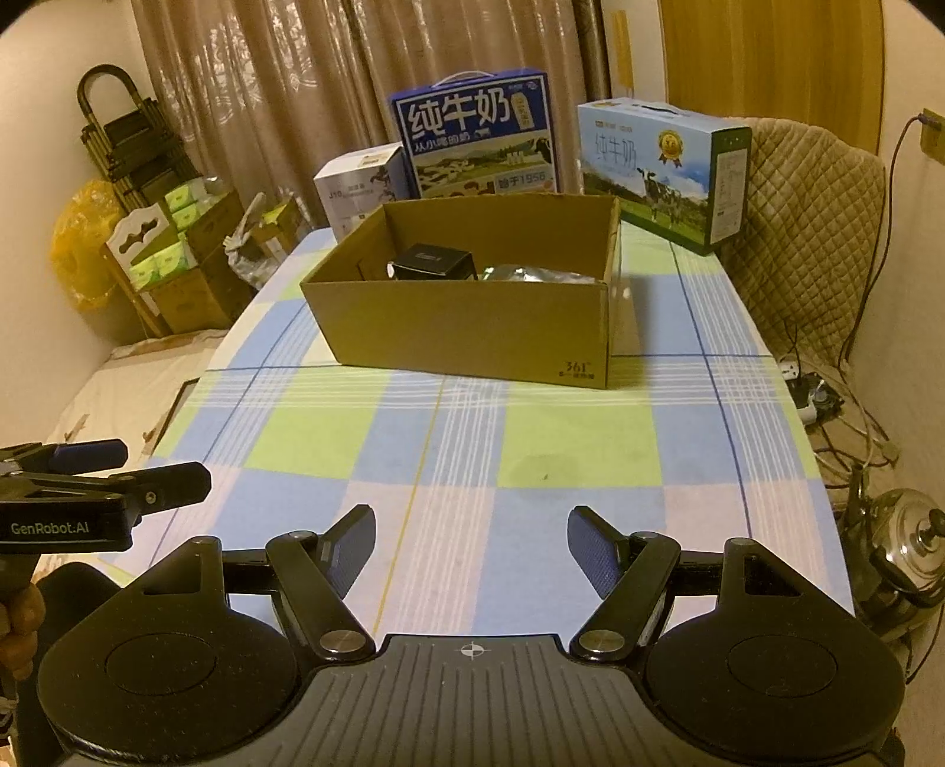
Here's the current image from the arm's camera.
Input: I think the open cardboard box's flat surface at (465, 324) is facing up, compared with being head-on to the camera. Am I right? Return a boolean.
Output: False
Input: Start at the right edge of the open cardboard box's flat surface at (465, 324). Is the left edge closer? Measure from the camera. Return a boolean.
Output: False
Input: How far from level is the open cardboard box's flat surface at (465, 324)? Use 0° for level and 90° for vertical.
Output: 88°
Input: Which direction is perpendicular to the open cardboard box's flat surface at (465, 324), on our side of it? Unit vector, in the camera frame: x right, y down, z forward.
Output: x=-0.30, y=0.72, z=-0.62
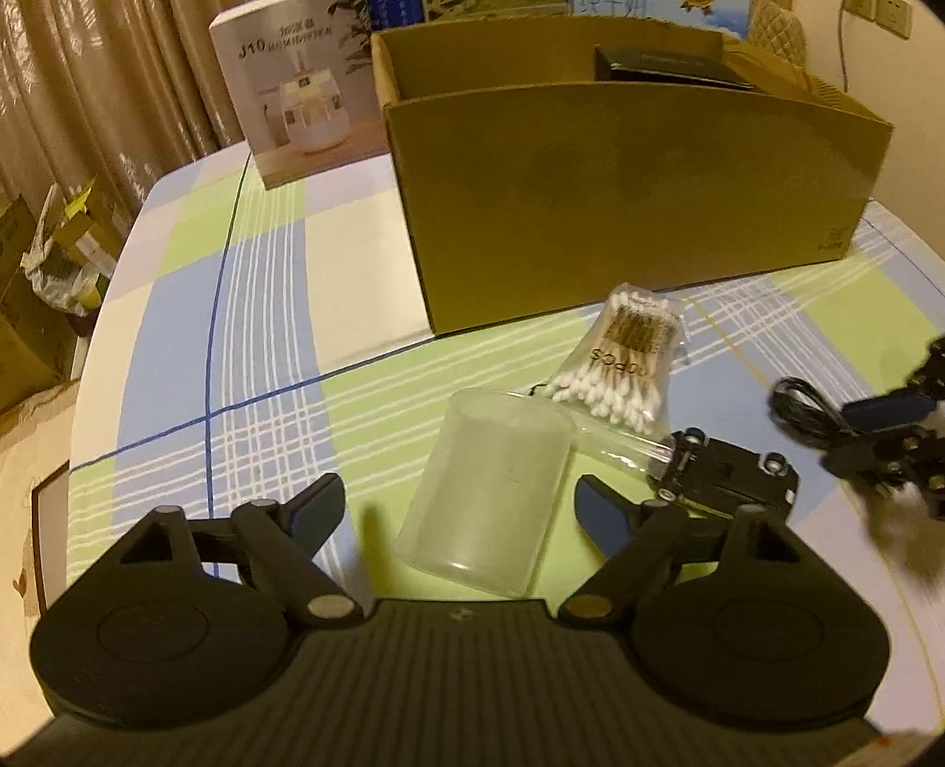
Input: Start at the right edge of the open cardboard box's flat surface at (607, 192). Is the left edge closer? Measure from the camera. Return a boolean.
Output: True
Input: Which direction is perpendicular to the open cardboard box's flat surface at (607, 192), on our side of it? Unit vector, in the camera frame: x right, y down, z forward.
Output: x=0.20, y=0.80, z=-0.56
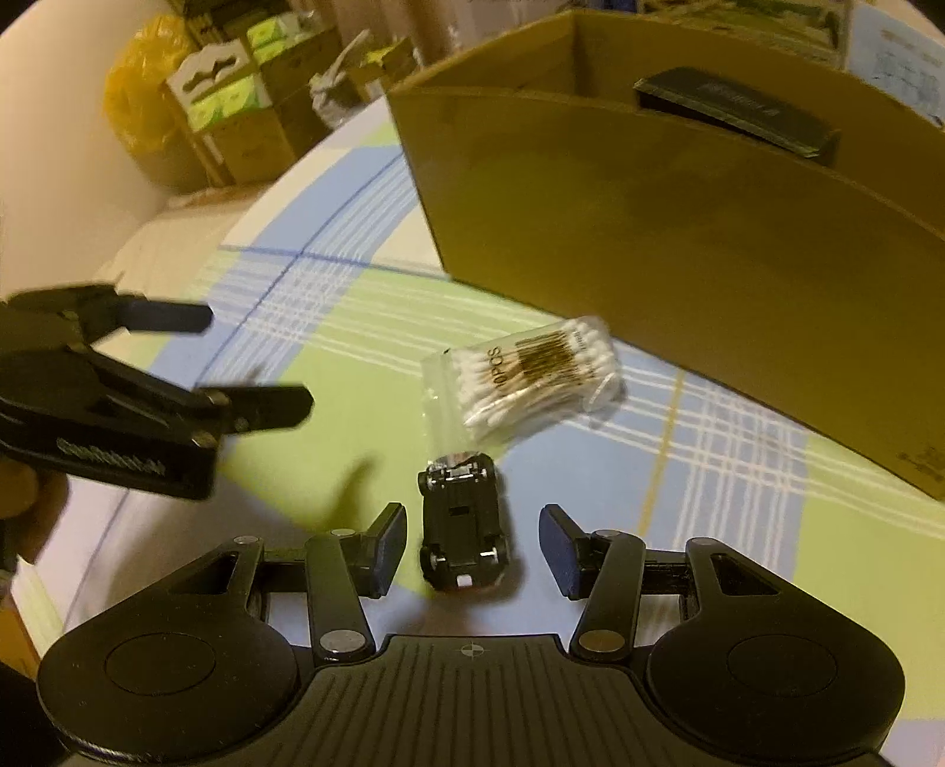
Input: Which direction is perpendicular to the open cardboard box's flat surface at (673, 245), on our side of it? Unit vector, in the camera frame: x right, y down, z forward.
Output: x=-0.55, y=0.76, z=-0.35
